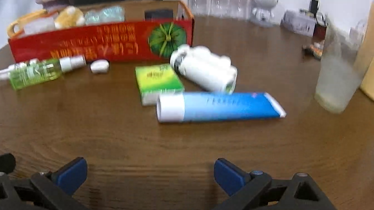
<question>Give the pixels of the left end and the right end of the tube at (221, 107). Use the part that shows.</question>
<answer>(156, 109) and (285, 104)</answer>
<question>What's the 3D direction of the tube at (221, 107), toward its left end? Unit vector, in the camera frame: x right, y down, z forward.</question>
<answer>x=-0.94, y=0.04, z=-0.34</answer>
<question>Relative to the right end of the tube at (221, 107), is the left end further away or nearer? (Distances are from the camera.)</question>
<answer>nearer</answer>
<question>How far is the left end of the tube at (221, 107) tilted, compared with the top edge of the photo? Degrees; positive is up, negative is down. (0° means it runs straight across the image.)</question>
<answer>-2</answer>
